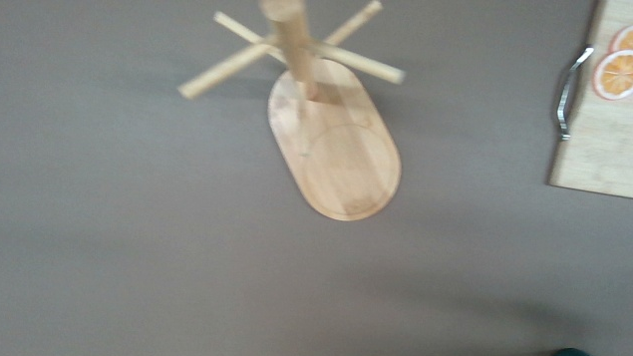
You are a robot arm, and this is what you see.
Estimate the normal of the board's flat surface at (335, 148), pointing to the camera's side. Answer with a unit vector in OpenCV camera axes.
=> x=-0.03, y=0.03, z=-1.00
